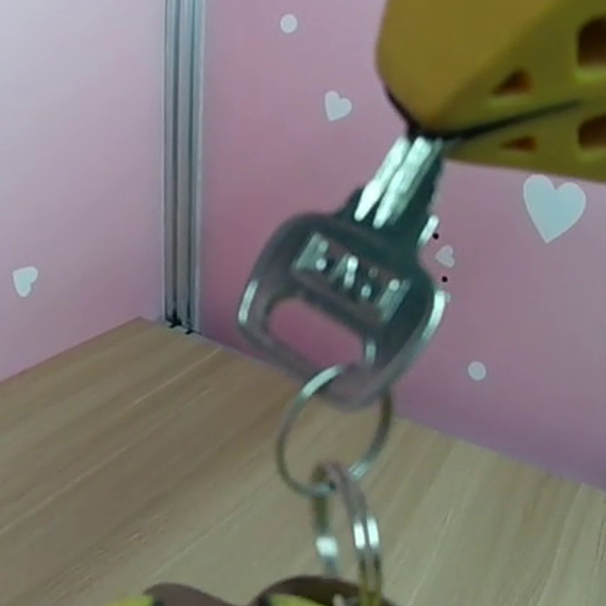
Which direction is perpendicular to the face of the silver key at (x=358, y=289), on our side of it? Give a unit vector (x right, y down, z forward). (-0.33, -0.16, -0.93)
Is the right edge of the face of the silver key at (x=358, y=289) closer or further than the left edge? closer
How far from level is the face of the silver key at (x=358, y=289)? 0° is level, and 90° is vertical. 61 degrees
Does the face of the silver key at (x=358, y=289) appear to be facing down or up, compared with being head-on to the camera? up
